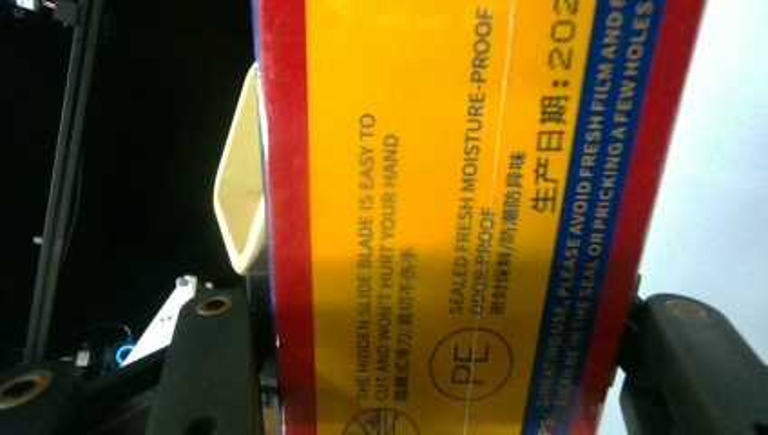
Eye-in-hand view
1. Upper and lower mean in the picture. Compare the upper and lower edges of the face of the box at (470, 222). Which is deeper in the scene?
the lower edge
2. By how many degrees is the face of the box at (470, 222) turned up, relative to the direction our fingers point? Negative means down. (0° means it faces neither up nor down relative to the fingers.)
-1
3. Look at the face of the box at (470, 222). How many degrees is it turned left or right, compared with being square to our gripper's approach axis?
1 deg left
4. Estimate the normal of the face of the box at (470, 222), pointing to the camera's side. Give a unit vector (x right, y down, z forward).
[-0.01, 0.33, -0.95]
